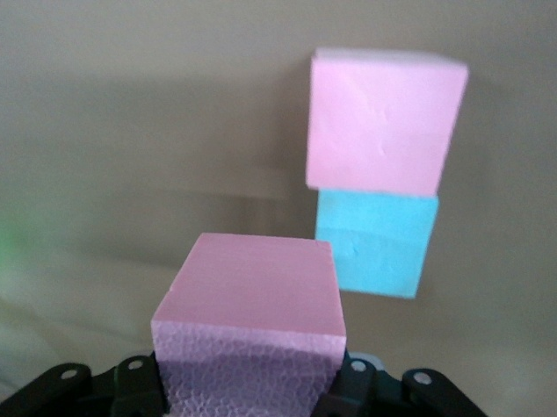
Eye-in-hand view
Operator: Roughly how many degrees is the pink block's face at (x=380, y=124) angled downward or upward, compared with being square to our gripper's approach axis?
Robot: 25 degrees down
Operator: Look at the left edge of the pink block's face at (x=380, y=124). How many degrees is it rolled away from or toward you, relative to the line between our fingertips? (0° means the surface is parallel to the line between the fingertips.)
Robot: 8 degrees away
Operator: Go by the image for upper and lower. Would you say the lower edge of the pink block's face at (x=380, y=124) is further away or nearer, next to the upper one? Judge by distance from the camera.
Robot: Further away
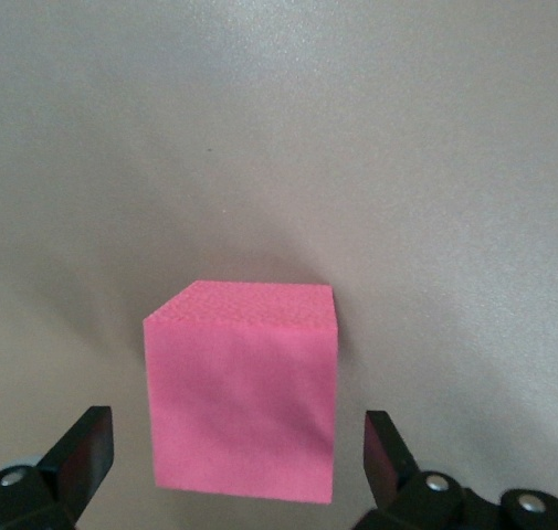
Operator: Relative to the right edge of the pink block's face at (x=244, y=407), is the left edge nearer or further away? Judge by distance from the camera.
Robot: Further away
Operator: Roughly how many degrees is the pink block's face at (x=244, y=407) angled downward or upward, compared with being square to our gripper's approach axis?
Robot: 5 degrees down
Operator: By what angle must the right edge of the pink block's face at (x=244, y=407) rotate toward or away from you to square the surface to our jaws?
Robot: Turn it 6 degrees away from me
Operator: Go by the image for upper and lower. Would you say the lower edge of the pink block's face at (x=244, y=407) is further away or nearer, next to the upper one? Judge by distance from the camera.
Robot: Further away
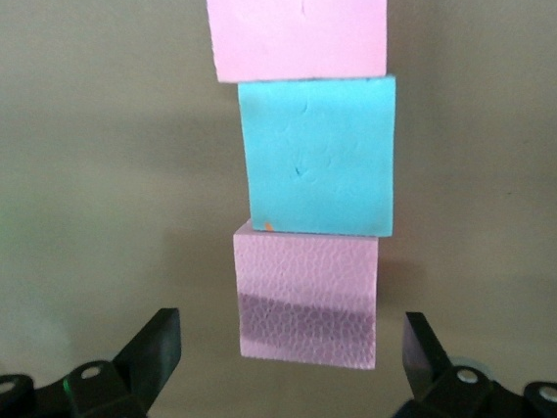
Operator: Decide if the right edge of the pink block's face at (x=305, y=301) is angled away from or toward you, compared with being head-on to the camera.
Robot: Toward
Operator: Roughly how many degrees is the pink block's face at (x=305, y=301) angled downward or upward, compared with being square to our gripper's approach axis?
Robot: 13 degrees down
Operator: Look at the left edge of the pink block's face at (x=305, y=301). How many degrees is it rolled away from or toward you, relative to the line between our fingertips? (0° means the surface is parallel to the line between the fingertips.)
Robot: 10 degrees away
